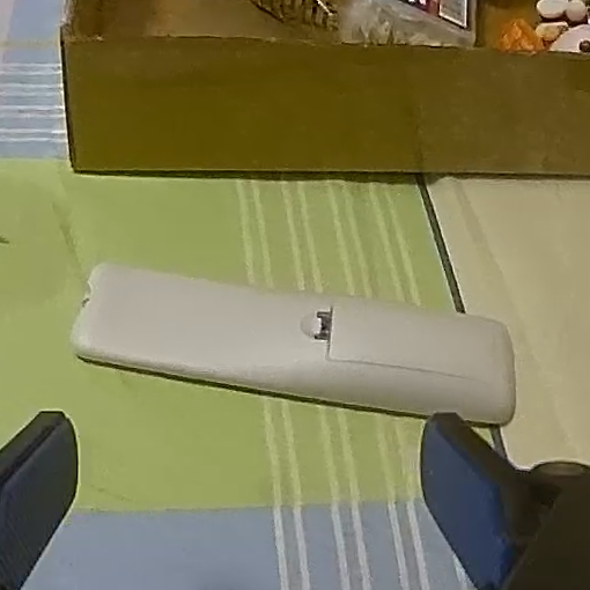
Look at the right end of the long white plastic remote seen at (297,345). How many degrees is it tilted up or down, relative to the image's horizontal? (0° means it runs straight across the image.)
9 degrees down.

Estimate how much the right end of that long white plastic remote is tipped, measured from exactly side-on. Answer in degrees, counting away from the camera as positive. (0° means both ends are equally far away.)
-2

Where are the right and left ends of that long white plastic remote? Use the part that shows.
(519,379) and (76,306)

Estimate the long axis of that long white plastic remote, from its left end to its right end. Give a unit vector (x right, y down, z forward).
(0.99, 0.16, -0.04)

